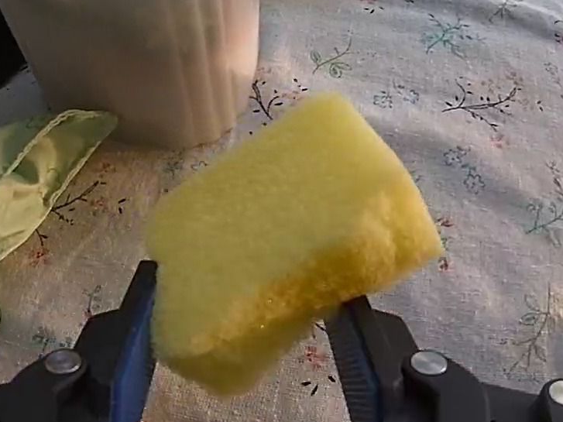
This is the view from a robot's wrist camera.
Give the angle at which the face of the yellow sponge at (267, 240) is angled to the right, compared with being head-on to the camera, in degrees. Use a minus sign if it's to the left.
-22

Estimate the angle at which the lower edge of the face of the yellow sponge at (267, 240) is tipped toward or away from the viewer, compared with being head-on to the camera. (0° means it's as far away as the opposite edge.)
Toward by 27°

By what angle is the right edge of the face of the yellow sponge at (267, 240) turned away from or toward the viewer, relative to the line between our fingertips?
Toward by 23°

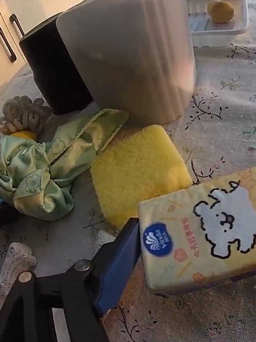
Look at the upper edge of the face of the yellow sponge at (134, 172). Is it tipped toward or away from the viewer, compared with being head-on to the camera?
Away

